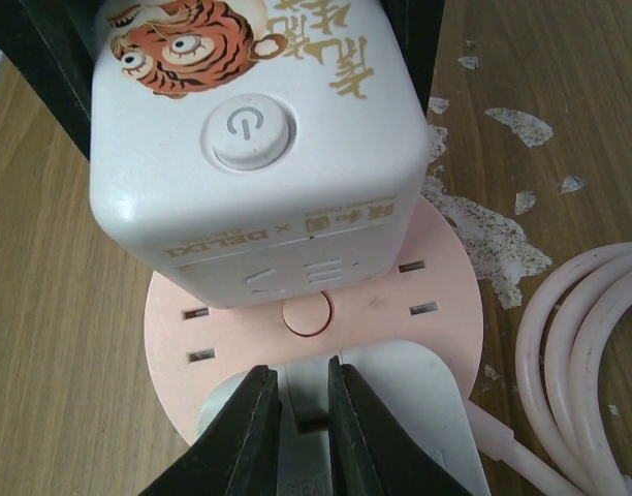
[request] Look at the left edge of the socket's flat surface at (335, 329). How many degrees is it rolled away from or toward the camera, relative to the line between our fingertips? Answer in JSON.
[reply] {"direction": "away", "degrees": 7}
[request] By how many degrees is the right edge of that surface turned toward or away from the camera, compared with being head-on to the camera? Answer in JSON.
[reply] {"direction": "toward", "degrees": 3}
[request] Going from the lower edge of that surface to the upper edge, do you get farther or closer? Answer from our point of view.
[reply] farther
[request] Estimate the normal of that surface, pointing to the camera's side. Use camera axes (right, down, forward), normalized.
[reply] (-0.10, -0.37, -0.92)
